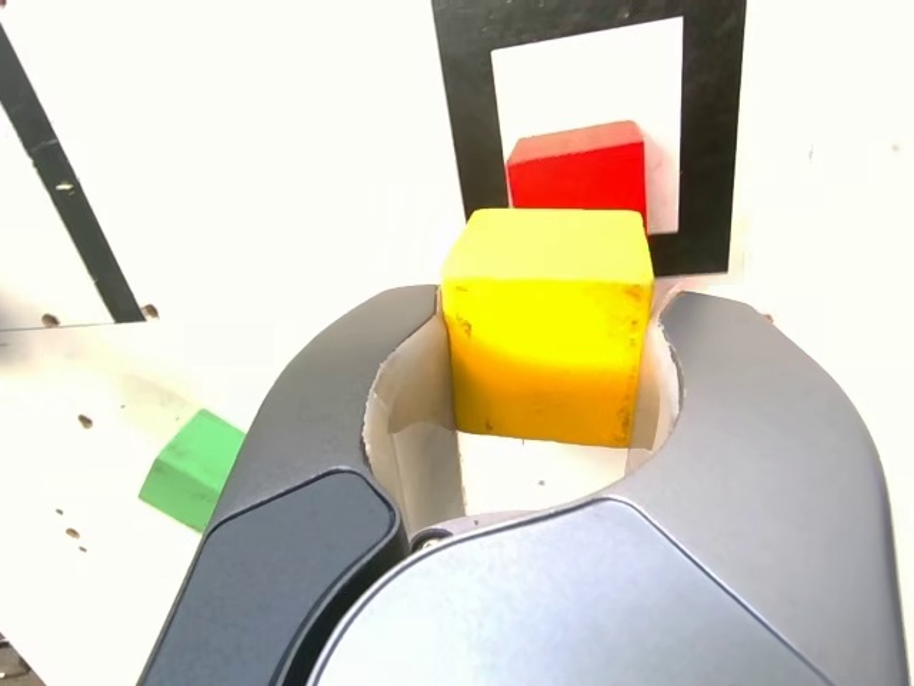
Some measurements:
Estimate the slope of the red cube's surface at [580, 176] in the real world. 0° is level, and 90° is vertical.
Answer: 4°
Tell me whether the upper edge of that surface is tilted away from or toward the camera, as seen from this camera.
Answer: Toward the camera
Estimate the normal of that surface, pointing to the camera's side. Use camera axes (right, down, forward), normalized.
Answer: (-0.25, 0.47, -0.85)
